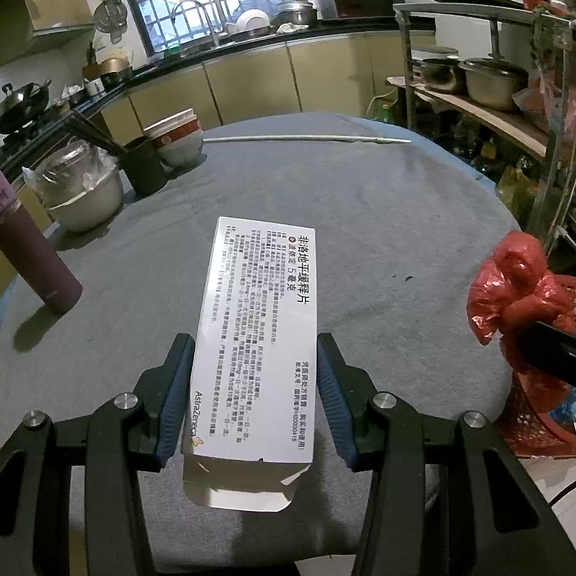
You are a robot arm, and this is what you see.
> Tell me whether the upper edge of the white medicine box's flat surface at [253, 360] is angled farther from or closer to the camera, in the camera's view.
Farther
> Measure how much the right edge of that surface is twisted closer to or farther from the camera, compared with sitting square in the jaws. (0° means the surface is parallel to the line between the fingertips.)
5 degrees farther
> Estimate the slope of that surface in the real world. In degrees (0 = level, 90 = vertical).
25 degrees
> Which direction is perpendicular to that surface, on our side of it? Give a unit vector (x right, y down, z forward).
[0.19, -0.45, -0.87]
